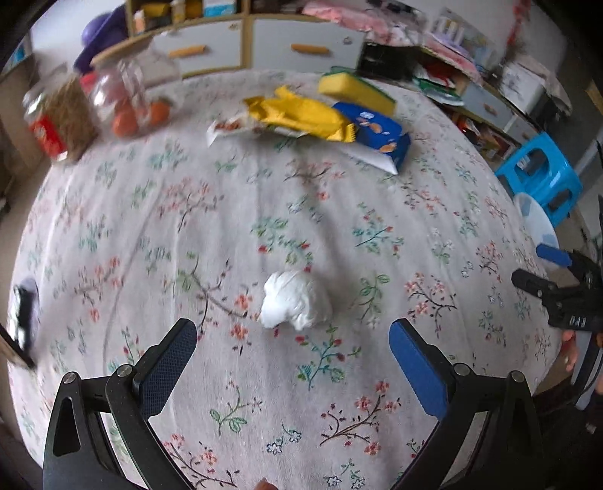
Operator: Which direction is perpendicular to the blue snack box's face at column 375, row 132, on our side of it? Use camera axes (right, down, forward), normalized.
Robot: [-0.03, -0.40, -0.91]
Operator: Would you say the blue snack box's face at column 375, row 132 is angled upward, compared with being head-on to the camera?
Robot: yep
